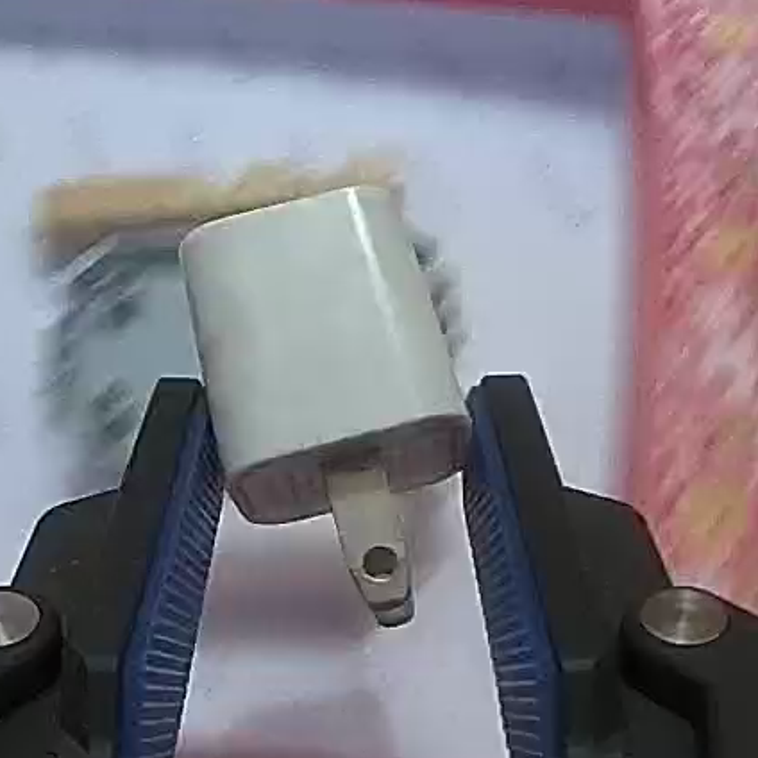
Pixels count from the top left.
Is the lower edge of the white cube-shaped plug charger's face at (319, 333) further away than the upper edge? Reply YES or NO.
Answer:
NO
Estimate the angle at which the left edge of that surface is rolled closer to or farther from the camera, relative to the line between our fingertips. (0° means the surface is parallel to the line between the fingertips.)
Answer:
Farther by 9 deg.
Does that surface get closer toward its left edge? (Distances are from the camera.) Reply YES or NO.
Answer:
NO
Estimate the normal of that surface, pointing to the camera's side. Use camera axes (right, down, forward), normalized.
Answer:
[-0.13, -0.35, -0.93]
